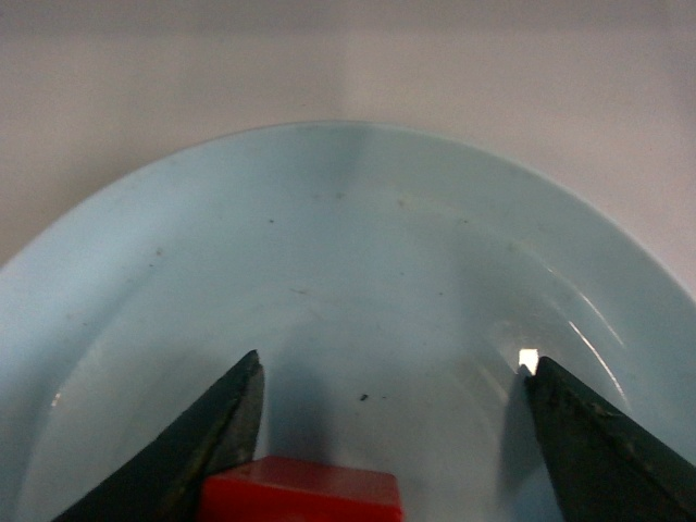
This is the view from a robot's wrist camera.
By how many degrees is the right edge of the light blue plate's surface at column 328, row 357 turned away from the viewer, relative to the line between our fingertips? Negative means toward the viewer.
-4
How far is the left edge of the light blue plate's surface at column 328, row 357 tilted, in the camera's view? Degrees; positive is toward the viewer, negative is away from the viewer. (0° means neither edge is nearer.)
-8
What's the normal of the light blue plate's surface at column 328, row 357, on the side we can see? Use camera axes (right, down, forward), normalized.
x=-0.09, y=-0.30, z=-0.95
